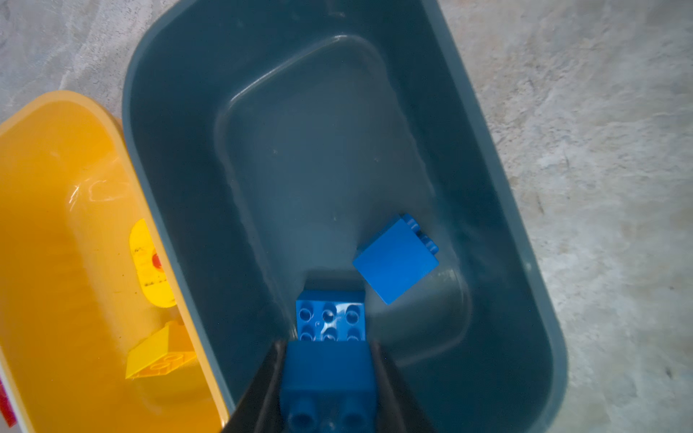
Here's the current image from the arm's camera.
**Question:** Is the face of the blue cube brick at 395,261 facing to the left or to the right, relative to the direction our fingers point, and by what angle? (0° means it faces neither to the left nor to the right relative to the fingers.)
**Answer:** 13° left

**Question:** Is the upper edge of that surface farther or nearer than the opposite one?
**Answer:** nearer

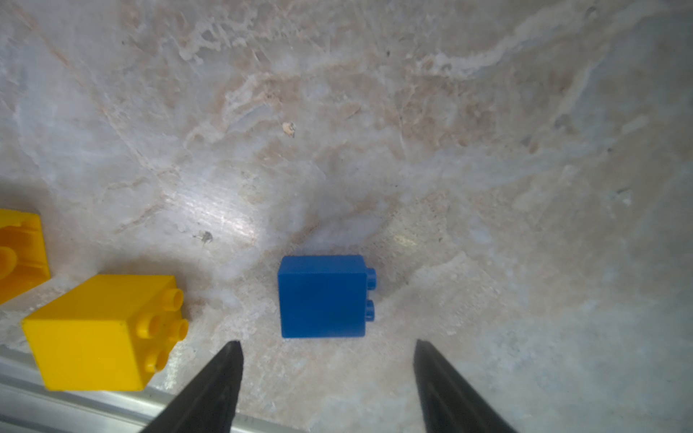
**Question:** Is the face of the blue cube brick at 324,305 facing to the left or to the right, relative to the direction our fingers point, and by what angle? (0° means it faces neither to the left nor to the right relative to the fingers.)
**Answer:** 0°

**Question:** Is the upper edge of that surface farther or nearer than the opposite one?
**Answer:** nearer

